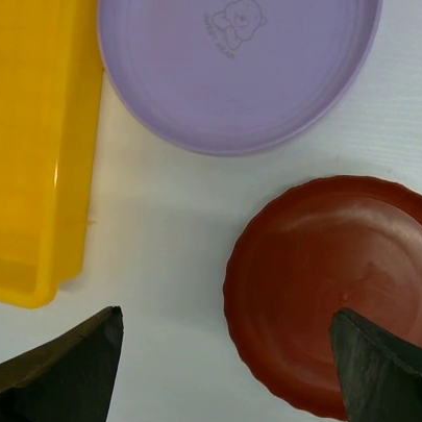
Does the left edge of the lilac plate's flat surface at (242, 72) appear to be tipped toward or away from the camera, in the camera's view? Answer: away
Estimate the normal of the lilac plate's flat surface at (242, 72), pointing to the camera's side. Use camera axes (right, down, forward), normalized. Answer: x=-0.28, y=-0.01, z=-0.96
